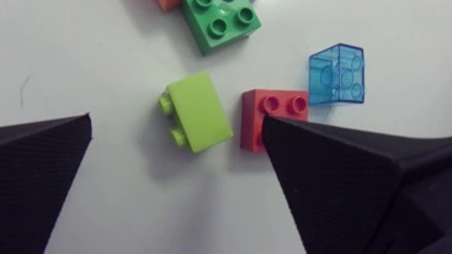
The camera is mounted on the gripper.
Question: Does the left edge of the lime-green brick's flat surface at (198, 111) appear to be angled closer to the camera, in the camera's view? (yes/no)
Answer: yes

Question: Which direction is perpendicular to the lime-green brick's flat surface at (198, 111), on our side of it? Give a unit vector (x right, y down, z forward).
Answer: x=0.28, y=0.03, z=-0.96

